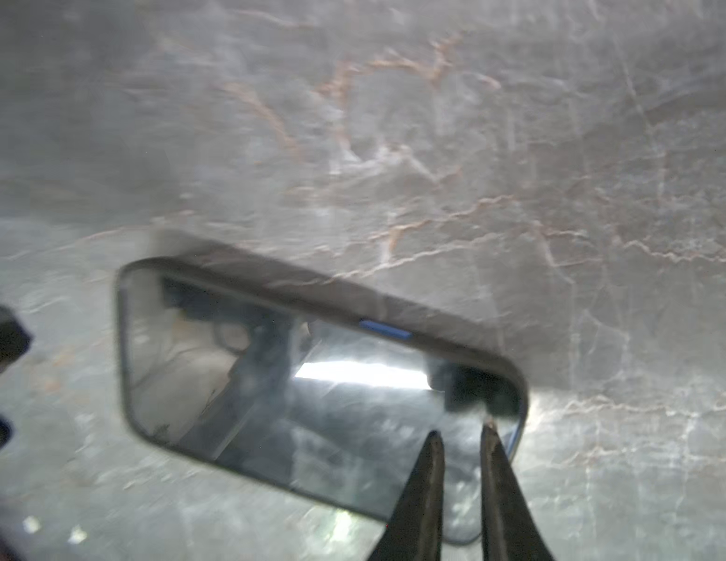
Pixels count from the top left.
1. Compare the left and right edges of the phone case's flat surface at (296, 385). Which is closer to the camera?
the right edge
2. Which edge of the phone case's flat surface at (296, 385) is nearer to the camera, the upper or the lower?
the upper edge
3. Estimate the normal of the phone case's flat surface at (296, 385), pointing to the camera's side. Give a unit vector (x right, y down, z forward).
x=-0.43, y=0.23, z=-0.87
